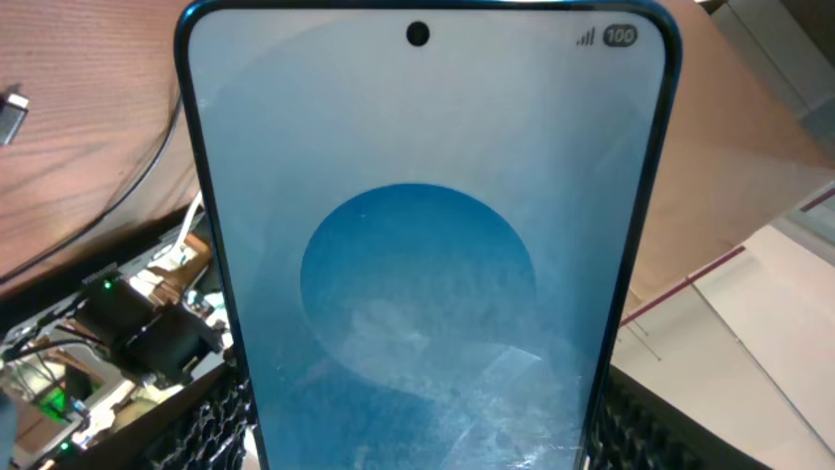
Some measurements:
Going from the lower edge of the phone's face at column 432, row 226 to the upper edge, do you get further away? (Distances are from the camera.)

No

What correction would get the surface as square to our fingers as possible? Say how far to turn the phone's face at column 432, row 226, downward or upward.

Turn it 5° down

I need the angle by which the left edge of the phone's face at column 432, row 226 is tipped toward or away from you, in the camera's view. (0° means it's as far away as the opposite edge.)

1° away

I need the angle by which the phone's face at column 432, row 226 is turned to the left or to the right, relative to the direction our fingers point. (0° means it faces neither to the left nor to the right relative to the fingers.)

2° left

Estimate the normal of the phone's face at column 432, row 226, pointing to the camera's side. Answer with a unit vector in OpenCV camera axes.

[-0.05, 0.36, -0.93]

